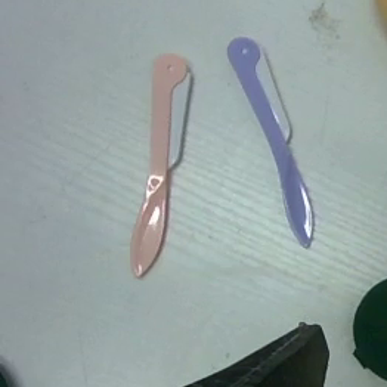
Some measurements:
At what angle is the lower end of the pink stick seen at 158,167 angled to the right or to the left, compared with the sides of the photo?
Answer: to the left by 5°
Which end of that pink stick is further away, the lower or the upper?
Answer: the upper end
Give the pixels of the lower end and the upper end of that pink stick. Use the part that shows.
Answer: 148,277 and 168,53
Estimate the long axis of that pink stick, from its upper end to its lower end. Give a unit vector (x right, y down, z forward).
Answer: [-0.10, 0.98, -0.15]
